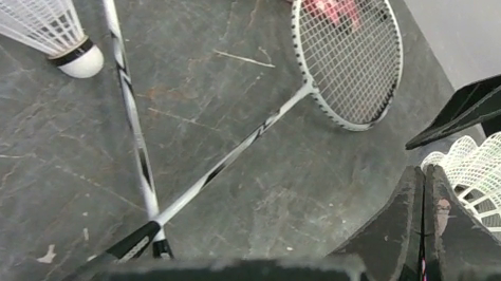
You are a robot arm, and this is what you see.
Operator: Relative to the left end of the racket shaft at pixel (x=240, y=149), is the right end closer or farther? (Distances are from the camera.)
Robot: Farther
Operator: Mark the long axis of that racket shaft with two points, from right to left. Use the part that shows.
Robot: (x=311, y=84) and (x=159, y=222)
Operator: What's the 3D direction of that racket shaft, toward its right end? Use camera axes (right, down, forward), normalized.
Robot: x=0.55, y=-0.53, z=0.65
